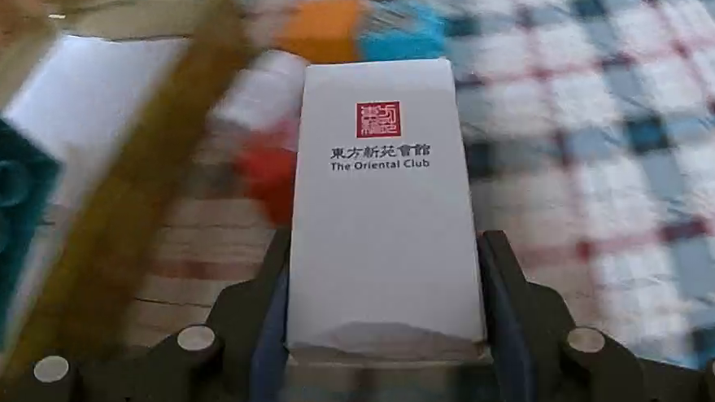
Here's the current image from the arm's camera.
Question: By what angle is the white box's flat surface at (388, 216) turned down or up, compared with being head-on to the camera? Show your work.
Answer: Normal (right, down, forward): [-0.12, -0.45, -0.89]
Result: Up by 25 degrees

